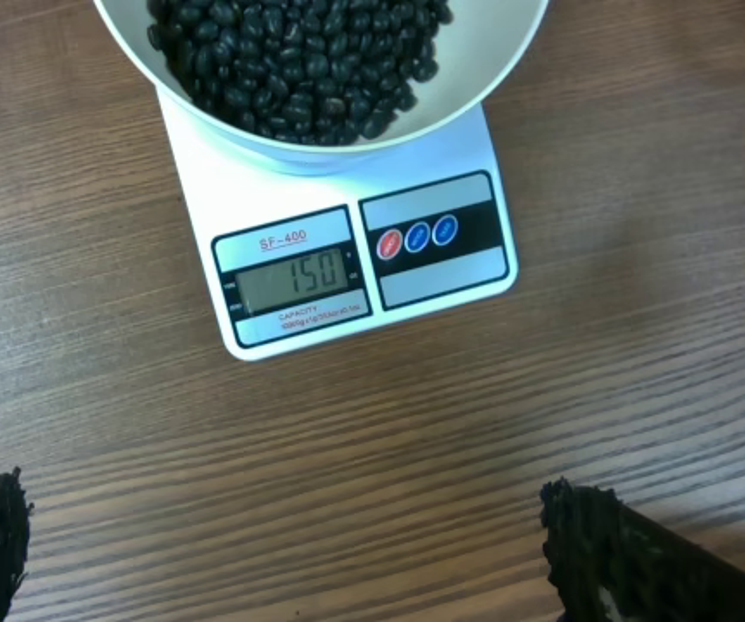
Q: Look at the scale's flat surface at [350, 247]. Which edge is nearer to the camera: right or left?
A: Left
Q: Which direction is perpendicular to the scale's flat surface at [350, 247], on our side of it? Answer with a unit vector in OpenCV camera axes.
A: (0.23, 0.09, -0.97)
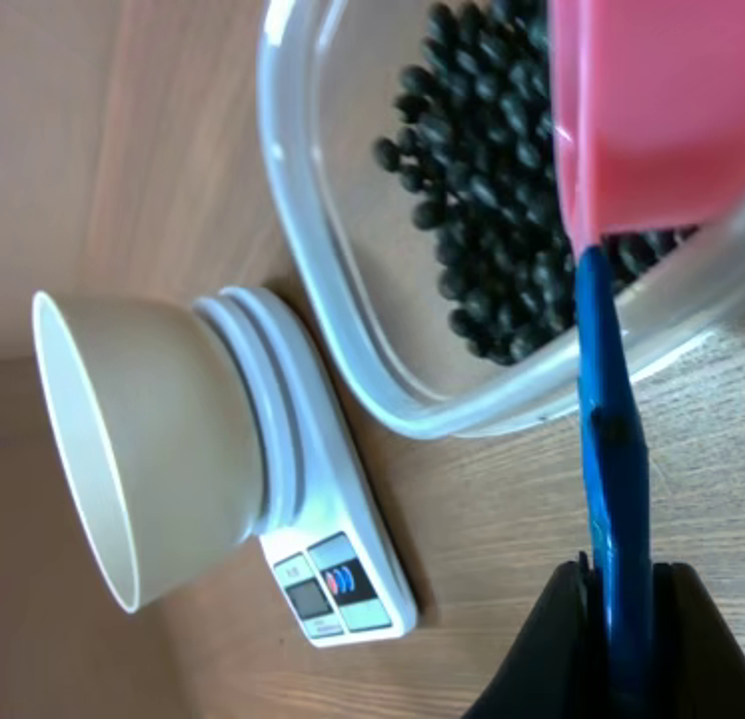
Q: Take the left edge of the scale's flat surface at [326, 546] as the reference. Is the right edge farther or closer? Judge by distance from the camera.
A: Closer
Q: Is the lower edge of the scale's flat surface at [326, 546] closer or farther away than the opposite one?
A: Farther away
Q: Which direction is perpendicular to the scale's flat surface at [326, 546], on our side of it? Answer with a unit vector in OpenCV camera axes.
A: (-0.84, 0.28, -0.46)
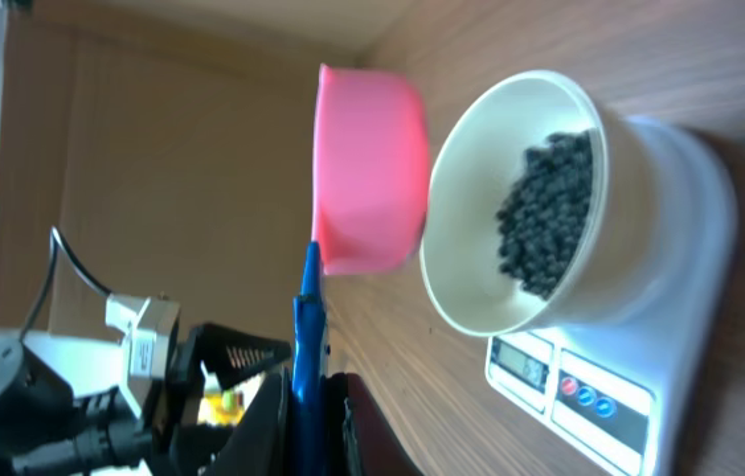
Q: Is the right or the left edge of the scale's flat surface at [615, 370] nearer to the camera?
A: Right
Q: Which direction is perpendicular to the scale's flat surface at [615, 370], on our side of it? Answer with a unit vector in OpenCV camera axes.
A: (-0.93, -0.08, -0.36)
